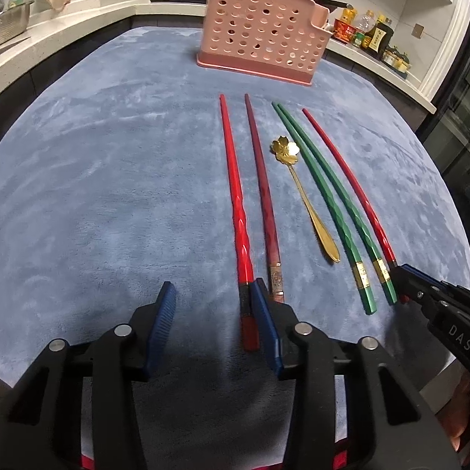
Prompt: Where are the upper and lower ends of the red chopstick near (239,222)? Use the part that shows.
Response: (222,94) and (250,351)

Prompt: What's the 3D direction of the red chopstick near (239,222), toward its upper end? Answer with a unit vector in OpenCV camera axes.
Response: x=-0.08, y=-0.90, z=0.43

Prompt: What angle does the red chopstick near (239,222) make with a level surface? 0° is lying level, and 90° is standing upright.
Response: 1°.

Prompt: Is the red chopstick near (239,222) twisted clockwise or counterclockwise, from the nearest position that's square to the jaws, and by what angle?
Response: Counterclockwise by 3°.

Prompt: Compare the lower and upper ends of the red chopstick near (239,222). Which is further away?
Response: The upper end.

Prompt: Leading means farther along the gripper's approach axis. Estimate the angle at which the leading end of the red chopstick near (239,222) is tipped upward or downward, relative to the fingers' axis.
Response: Upward by 47°.

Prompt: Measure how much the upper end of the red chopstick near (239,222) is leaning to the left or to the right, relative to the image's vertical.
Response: To the left by 6°.

